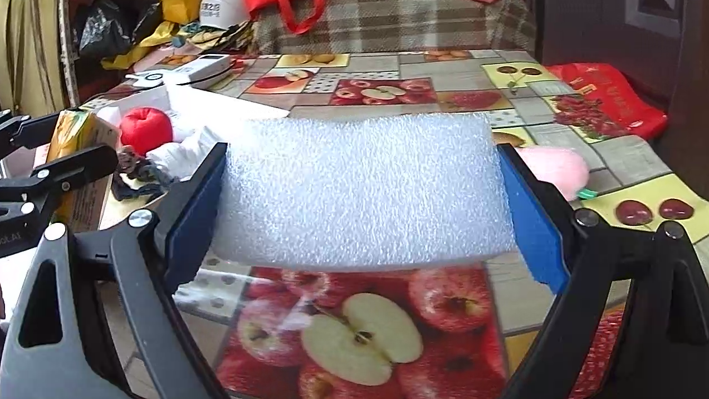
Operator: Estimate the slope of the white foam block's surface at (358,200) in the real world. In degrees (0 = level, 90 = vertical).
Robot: 39°
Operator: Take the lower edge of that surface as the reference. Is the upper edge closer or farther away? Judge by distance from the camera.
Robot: farther away
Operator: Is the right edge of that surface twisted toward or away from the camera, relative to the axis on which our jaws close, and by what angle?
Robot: 0°
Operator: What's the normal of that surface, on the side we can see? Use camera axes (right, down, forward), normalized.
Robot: x=-0.02, y=-0.21, z=-0.98
